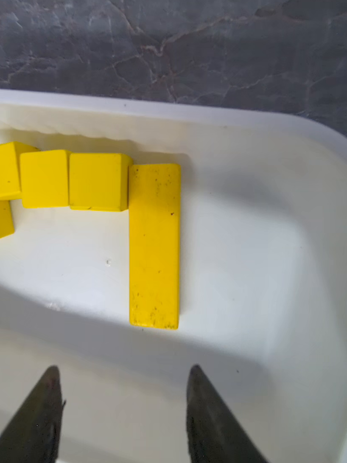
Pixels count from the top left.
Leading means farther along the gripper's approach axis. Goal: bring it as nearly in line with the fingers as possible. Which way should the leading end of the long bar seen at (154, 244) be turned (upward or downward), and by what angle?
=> turn it 70° down
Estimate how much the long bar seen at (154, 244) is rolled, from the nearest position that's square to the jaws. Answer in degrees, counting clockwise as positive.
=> 0
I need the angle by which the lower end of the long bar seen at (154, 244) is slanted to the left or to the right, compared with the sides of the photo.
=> 1° left
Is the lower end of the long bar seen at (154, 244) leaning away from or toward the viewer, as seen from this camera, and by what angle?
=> 11° away
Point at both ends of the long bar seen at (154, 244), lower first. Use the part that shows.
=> (152, 328) and (156, 163)
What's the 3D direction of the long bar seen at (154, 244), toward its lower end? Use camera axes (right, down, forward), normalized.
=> (-0.03, 0.99, 0.13)
